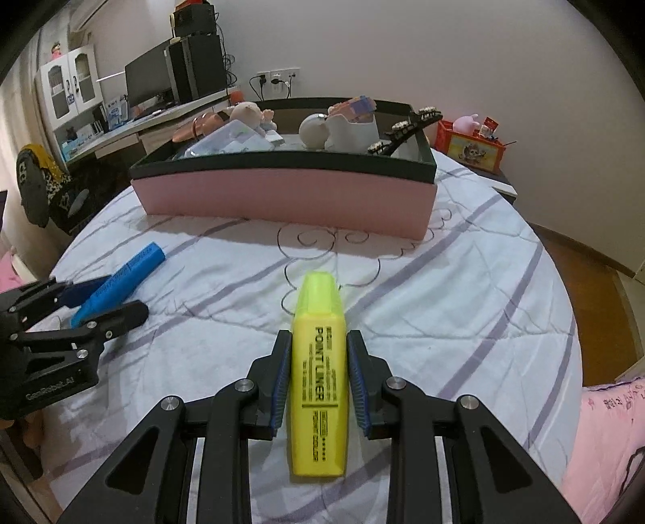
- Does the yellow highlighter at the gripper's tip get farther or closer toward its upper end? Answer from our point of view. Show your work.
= Ends: upper (319, 271); lower (316, 478)
Axis, lower to upper (right, down, forward): x=0.00, y=-0.79, z=0.61
Result: farther
